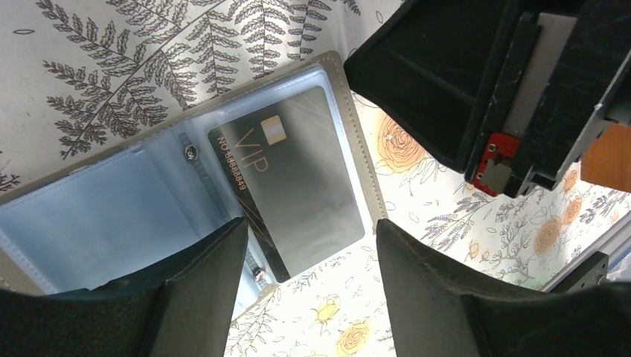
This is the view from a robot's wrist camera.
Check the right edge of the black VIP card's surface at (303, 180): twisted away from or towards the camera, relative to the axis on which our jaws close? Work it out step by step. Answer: Normal (right, down, forward): (0.43, 0.31, -0.85)
Line between the fingertips: (1.00, 0.00, 0.00)
Result: Away
